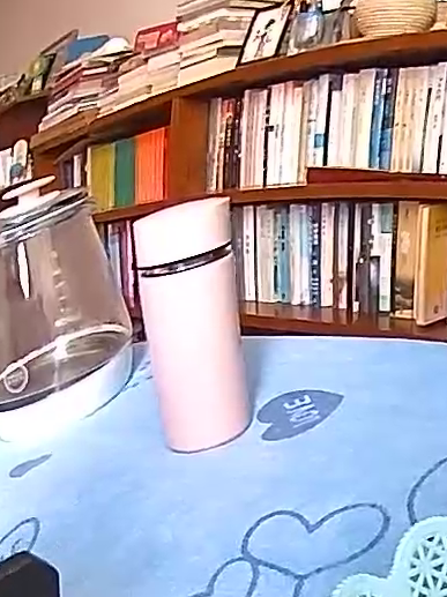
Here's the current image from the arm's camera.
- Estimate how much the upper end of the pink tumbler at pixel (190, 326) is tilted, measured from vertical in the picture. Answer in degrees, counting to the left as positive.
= 9
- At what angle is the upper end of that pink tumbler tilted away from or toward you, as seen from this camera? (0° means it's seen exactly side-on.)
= Toward by 15 deg.
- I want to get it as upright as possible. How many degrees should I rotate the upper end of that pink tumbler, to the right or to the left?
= Turn it right by 2 deg.
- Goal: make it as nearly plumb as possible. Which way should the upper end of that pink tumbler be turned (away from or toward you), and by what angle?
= 0 deg.
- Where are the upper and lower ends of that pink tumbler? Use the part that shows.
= (175, 205) and (214, 447)
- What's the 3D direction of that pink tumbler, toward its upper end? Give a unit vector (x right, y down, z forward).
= (-0.20, -0.95, -0.22)
